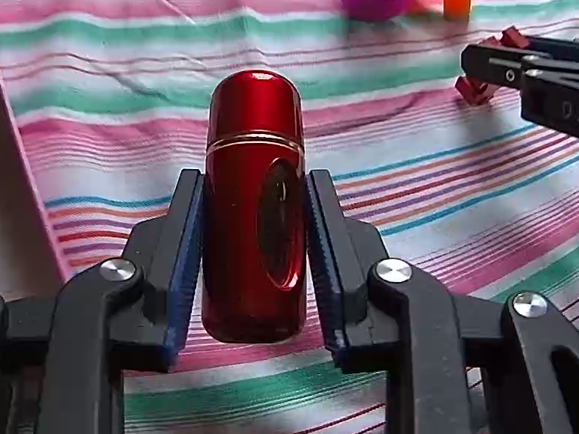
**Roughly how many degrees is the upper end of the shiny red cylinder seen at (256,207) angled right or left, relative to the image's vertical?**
0°.

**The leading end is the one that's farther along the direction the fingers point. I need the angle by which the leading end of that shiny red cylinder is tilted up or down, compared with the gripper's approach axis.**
Up by 40°.

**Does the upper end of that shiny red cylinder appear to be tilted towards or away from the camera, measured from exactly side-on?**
Away.

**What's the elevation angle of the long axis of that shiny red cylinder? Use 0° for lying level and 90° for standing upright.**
6°.

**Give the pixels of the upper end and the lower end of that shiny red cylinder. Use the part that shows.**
(256,69) and (256,343)

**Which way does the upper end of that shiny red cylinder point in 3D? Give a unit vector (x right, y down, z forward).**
[-0.03, -0.96, 0.26]

